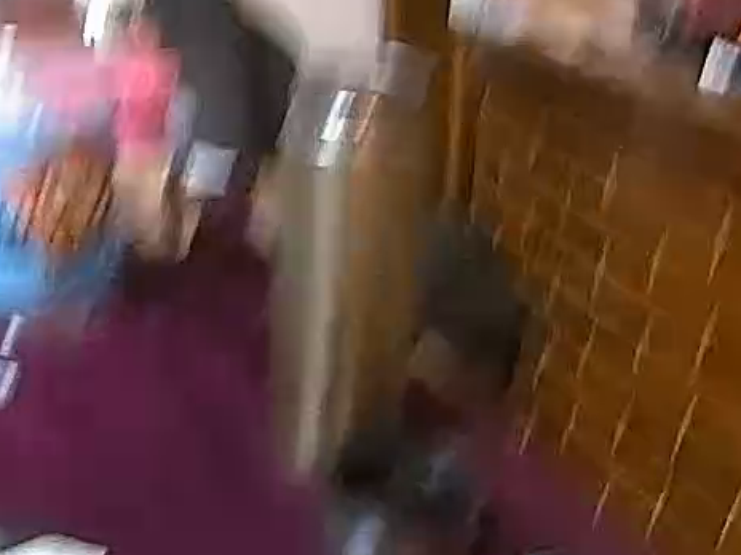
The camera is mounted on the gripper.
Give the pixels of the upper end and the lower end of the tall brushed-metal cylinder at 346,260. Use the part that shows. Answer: 361,43 and 322,477
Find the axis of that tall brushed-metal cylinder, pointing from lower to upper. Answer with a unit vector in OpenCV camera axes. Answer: x=0.10, y=-0.95, z=-0.31
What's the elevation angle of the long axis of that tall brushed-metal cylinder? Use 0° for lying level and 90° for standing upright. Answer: 87 degrees
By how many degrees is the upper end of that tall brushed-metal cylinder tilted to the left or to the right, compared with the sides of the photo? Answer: 5 degrees to the right
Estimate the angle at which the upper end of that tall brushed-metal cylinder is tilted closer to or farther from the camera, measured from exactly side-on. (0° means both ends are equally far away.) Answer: 18 degrees closer to the camera
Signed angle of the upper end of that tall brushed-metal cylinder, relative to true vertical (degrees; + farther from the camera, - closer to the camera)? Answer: 3
